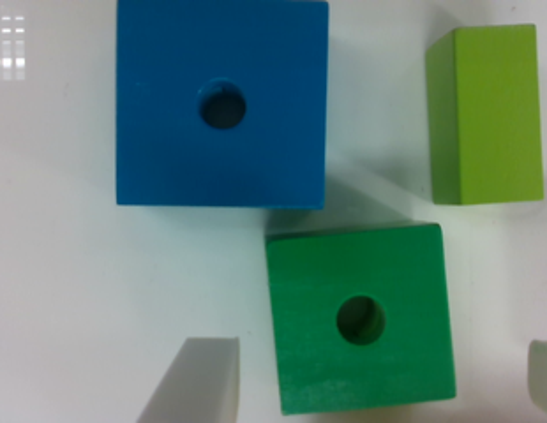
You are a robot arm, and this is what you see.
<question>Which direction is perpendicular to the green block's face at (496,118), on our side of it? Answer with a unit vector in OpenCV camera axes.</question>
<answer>x=0.02, y=0.04, z=-1.00</answer>
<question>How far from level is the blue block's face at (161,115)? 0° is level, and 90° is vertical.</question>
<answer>0 deg</answer>
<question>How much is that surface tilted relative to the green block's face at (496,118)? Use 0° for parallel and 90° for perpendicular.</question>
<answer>1 deg</answer>
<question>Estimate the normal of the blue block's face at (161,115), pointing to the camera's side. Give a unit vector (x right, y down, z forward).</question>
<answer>x=0.03, y=0.04, z=-1.00</answer>
